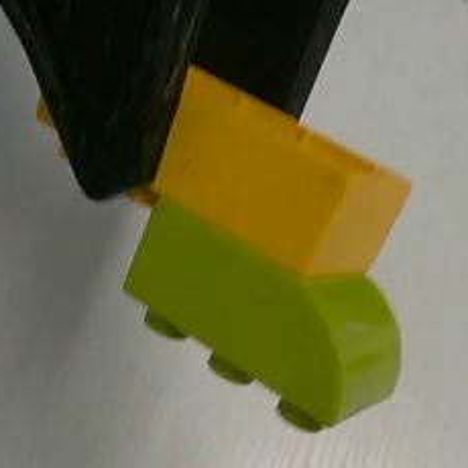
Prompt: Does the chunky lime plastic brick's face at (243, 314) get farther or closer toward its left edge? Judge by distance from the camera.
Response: farther

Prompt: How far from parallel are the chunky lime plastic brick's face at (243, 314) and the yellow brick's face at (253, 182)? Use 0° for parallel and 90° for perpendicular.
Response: 2°

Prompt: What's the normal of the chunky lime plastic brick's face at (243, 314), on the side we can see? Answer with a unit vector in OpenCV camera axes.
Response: x=-0.52, y=0.03, z=-0.85

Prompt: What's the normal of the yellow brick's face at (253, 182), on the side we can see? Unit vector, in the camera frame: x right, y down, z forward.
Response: x=-0.50, y=0.02, z=-0.87

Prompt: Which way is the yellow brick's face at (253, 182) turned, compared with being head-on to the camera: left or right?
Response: left

